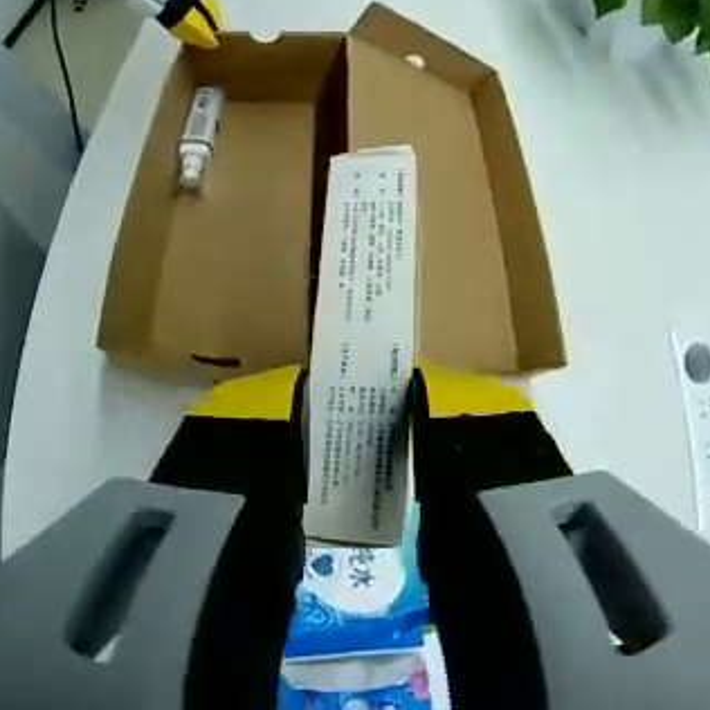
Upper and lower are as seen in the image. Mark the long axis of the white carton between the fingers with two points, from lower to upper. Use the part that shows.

(347, 543) and (378, 145)

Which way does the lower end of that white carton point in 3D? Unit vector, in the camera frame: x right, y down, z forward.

(-0.08, 0.98, -0.18)

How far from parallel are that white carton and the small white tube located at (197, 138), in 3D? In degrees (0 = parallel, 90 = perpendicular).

3°

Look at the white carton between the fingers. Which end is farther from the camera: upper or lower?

Upper

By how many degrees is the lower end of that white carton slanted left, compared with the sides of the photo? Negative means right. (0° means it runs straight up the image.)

4

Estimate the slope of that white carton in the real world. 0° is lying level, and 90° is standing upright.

4°

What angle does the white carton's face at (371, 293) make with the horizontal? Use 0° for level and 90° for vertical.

13°

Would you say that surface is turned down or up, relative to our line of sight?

Up

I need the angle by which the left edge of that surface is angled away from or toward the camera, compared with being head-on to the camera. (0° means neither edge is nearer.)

7° away

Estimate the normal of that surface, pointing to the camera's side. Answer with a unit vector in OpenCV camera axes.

(-0.15, -0.17, -0.97)

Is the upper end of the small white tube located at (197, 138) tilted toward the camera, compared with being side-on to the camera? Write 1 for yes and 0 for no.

0

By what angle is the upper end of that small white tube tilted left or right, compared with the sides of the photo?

15° right

